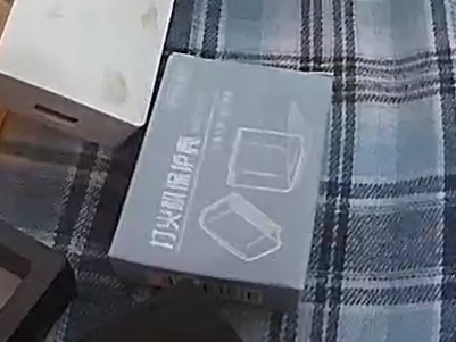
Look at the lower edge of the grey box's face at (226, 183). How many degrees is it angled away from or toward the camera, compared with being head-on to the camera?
Toward the camera by 23°

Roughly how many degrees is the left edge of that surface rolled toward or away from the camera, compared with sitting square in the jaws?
Away from the camera by 3°

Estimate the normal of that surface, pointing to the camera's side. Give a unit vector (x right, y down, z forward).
[-0.03, -0.41, -0.91]

